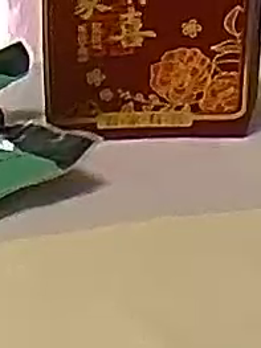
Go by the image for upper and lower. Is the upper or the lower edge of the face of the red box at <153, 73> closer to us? the upper edge
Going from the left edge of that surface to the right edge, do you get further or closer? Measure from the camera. closer
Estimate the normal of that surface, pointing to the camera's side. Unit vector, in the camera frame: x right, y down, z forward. [-0.18, 0.41, -0.89]
